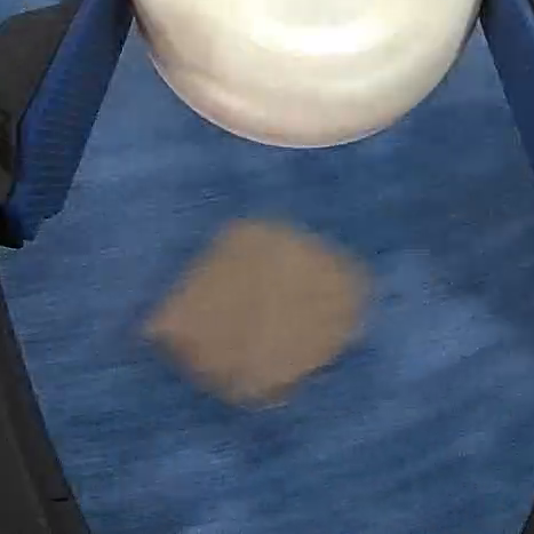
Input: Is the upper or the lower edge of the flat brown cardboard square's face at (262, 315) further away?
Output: upper
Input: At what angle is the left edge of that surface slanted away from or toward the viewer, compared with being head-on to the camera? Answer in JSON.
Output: {"direction": "toward", "degrees": 6}
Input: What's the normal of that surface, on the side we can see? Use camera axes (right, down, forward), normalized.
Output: [0.11, -0.27, -0.96]
